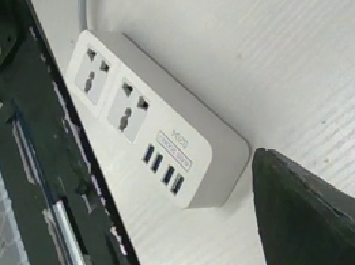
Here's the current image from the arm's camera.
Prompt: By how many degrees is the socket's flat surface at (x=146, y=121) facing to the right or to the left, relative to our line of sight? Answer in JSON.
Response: {"direction": "left", "degrees": 48}

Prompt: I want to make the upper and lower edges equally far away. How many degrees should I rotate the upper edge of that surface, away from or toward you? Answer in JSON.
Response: {"turn": "toward", "degrees": 2}

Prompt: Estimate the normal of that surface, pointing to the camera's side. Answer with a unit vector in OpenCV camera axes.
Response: [-0.71, -0.01, -0.70]

